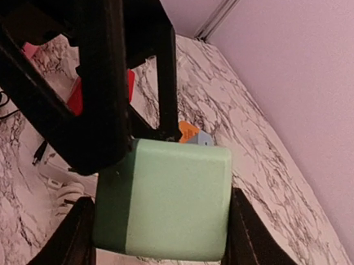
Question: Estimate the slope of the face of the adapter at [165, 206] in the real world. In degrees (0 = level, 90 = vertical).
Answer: 47 degrees

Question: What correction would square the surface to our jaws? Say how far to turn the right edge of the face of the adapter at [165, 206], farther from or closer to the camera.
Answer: Turn it 5 degrees farther from the camera

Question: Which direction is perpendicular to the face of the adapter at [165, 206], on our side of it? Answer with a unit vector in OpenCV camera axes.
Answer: [0.01, -0.16, -0.99]

